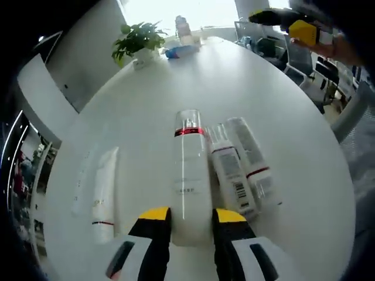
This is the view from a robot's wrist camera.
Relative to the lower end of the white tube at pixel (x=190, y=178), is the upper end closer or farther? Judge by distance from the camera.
farther
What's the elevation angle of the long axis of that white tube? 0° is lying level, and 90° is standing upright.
0°
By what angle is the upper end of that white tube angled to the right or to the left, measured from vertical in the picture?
2° left
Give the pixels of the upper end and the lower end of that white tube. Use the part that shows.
(x=188, y=110) and (x=193, y=245)
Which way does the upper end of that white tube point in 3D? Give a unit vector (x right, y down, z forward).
[-0.01, -0.79, 0.61]
